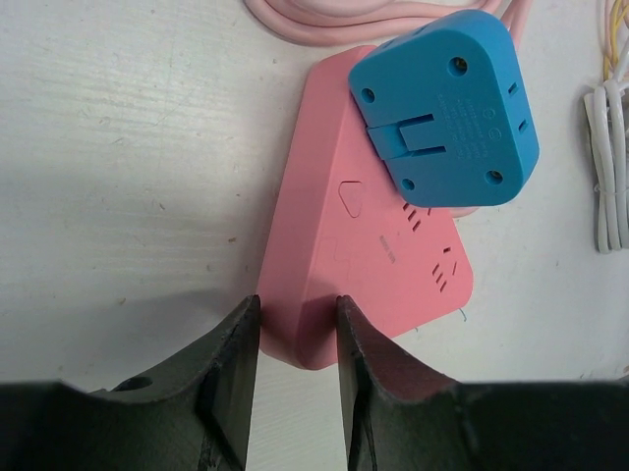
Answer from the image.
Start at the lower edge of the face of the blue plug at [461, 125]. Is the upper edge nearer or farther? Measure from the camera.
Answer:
Nearer.
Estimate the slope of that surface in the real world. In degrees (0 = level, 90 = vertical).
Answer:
79 degrees.
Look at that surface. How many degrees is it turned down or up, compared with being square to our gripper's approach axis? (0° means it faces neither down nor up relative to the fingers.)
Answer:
7 degrees down.
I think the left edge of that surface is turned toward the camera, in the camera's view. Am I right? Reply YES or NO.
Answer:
NO
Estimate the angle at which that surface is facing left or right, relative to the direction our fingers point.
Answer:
35 degrees left.
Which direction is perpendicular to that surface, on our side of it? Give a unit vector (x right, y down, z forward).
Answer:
[-0.58, 0.67, -0.47]
